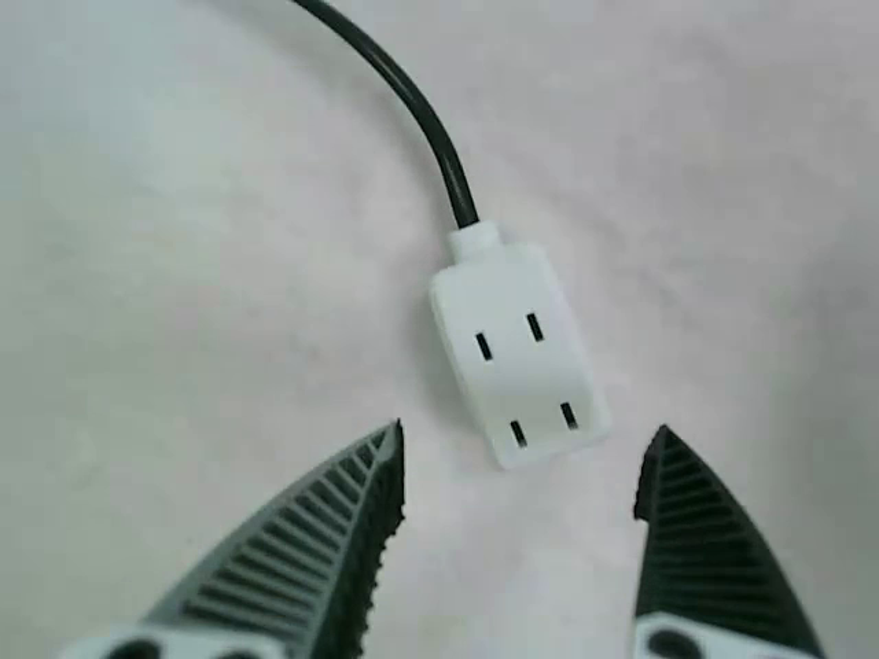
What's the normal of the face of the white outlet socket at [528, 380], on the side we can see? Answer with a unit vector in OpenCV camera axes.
x=-0.10, y=0.18, z=-0.98
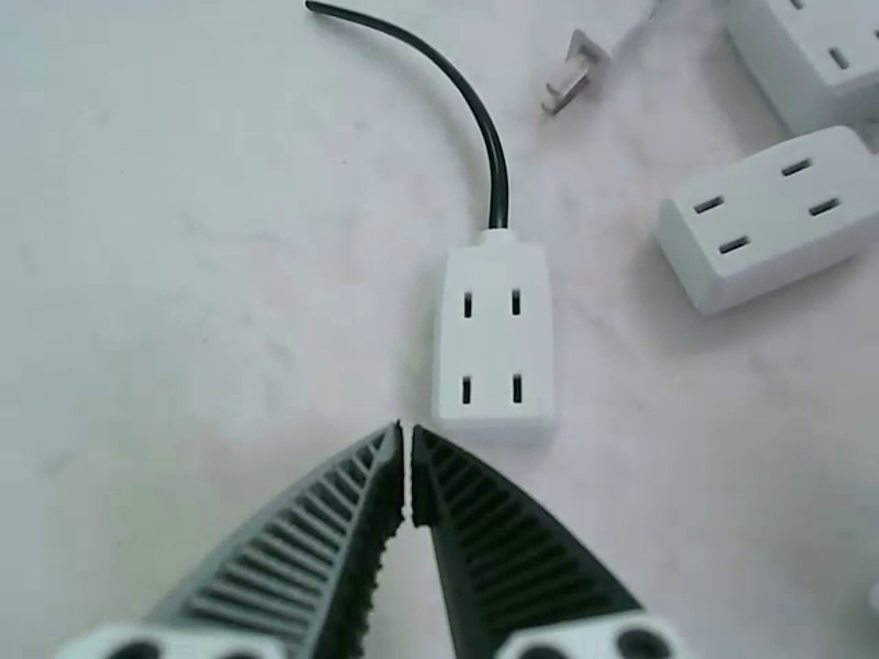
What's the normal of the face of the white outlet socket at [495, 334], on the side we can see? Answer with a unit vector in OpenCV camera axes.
x=-0.20, y=-0.38, z=-0.90
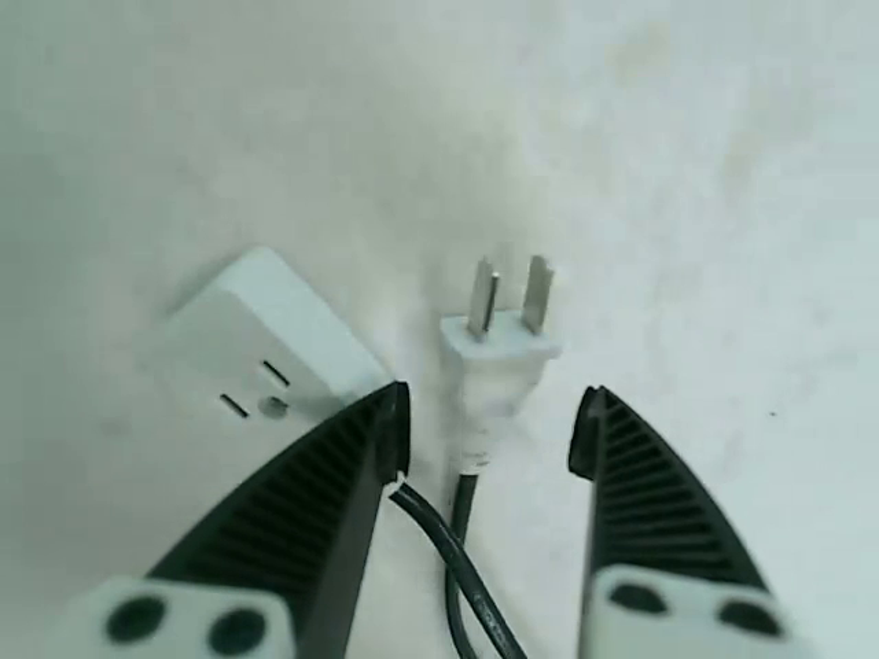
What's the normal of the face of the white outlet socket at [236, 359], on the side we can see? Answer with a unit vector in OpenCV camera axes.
x=-0.21, y=0.47, z=-0.86
